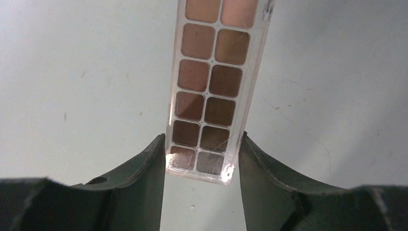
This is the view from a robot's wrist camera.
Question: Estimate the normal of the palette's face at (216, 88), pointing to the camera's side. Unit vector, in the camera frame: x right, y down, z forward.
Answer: (-0.12, 0.30, -0.95)

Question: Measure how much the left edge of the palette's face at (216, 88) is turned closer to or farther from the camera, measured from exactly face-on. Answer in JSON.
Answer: {"direction": "farther", "degrees": 4}

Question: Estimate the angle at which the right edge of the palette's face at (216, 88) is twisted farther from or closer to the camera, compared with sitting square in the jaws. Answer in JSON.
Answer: {"direction": "closer", "degrees": 7}

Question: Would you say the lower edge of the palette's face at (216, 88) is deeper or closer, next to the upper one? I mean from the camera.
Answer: Deeper.

